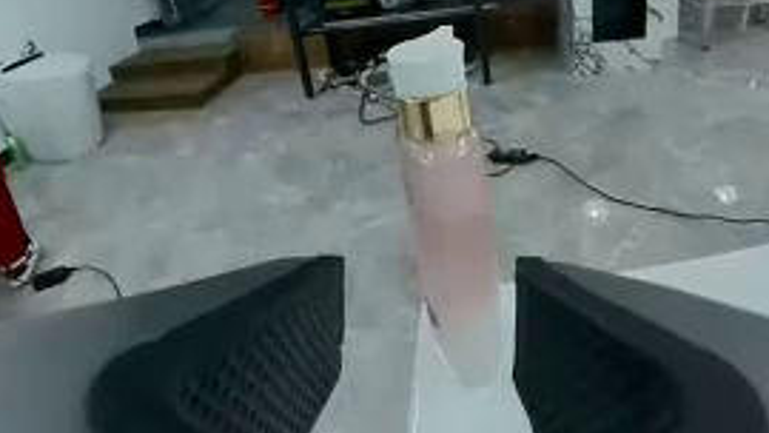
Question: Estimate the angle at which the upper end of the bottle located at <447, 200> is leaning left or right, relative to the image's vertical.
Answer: Left by 9 degrees

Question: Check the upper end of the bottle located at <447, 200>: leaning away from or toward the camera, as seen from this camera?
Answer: Toward

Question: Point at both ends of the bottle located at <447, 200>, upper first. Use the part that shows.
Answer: <420, 30> and <476, 384>

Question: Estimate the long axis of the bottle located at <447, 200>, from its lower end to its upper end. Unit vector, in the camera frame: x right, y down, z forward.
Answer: (-0.19, -0.84, -0.51)

